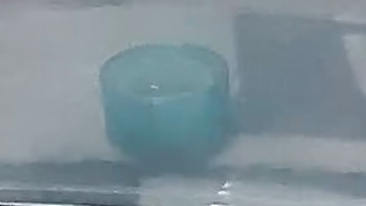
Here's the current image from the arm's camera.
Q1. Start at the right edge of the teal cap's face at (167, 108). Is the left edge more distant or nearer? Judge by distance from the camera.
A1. More distant.

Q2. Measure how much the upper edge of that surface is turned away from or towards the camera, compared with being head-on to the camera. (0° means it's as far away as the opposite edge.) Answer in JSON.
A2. {"direction": "towards", "degrees": 33}

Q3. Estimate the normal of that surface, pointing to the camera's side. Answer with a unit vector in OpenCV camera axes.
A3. x=-0.12, y=0.53, z=-0.84

